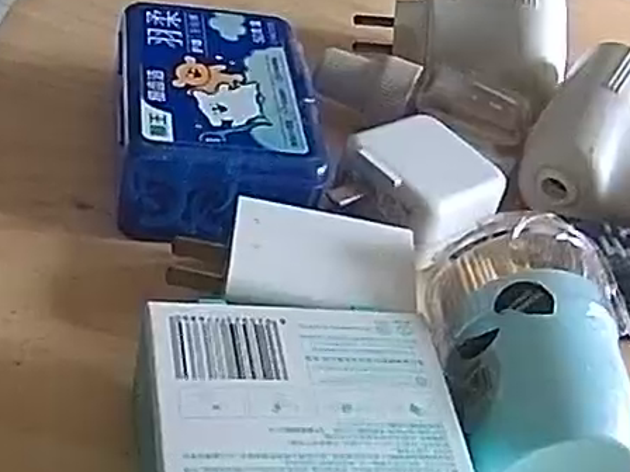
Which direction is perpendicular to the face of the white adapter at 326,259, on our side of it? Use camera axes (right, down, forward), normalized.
x=0.22, y=-0.75, z=-0.62
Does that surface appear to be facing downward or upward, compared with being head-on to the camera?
Up.
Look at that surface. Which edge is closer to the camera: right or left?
Left.
